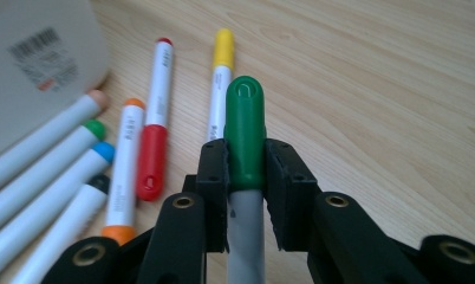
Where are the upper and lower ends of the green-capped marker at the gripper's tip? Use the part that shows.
(x=246, y=76) and (x=247, y=191)
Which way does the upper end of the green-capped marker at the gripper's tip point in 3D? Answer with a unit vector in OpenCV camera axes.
x=0.00, y=-0.96, z=0.29
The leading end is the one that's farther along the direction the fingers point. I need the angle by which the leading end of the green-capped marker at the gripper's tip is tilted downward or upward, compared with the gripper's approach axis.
56° upward
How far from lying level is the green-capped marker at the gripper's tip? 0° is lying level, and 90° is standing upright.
13°
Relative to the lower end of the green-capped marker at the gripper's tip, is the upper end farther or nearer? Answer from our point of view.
farther
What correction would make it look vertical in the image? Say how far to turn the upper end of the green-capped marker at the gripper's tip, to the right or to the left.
turn it 1° to the right
